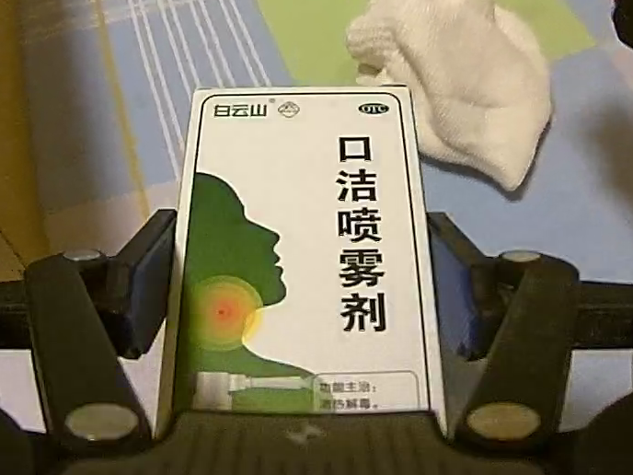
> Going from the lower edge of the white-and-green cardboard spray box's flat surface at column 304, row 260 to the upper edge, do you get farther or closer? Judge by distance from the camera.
Farther.
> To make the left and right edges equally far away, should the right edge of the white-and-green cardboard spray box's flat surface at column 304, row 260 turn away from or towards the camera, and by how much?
0 degrees.
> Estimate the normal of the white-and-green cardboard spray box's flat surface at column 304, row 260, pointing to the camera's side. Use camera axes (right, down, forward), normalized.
x=0.01, y=-0.47, z=-0.89
